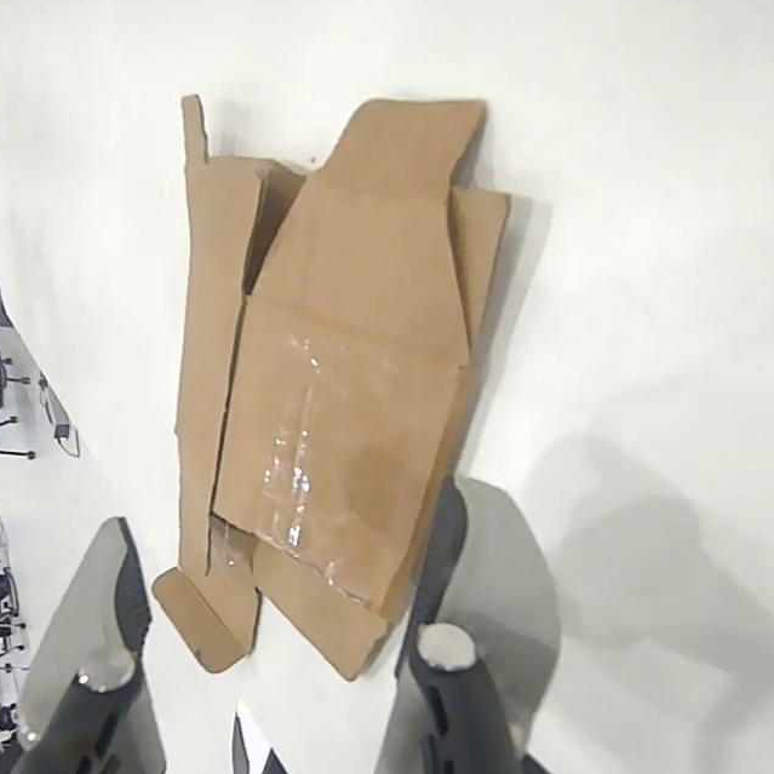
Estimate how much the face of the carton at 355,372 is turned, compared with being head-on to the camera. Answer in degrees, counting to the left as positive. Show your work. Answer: Normal (right, down, forward): [-0.64, 0.02, -0.77]
Result: 43
